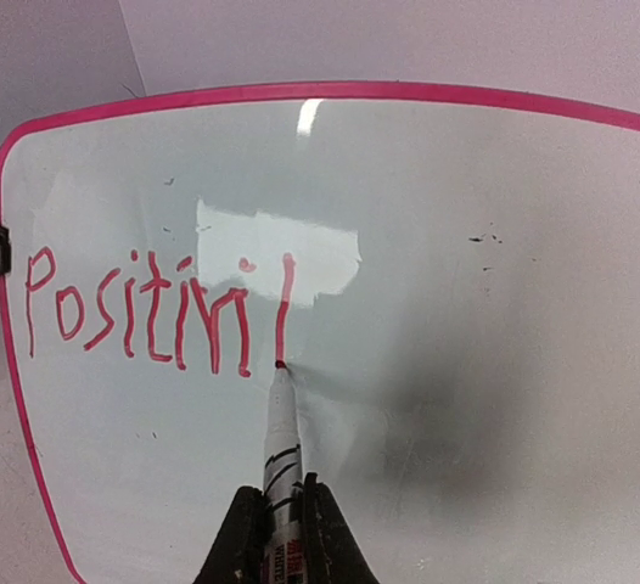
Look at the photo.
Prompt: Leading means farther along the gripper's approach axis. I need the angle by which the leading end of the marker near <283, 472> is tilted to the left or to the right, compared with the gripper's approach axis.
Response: 0°

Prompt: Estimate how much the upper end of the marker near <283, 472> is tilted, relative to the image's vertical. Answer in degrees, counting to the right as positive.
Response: -1

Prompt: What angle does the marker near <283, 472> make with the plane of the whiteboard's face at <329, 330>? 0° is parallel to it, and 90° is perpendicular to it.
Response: 74°

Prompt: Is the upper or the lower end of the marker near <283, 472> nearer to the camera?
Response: lower

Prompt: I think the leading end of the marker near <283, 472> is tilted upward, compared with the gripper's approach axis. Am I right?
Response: no

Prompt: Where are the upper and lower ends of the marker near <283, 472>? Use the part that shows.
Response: <281, 360> and <285, 583>

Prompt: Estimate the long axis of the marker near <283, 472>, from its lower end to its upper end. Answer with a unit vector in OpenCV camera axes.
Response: [-0.10, -0.30, 0.95]

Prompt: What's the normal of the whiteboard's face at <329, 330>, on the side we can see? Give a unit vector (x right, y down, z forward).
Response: [-0.16, 0.19, -0.97]

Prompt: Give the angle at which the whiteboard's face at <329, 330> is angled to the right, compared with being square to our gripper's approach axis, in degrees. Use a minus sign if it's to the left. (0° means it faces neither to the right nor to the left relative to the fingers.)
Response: -15

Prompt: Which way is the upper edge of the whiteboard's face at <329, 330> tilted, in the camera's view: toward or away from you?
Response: toward

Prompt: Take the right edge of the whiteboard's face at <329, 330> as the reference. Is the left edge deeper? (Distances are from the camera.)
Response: yes

